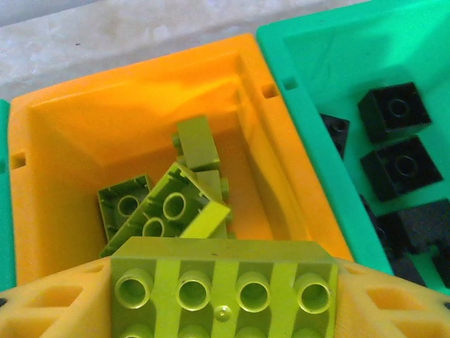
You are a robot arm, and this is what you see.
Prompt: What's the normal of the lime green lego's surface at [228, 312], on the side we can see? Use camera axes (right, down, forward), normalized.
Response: [0.00, 0.05, -1.00]

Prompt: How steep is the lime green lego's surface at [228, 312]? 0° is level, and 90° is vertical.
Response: 22°

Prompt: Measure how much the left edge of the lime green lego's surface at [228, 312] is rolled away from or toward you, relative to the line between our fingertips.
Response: 1° away from me

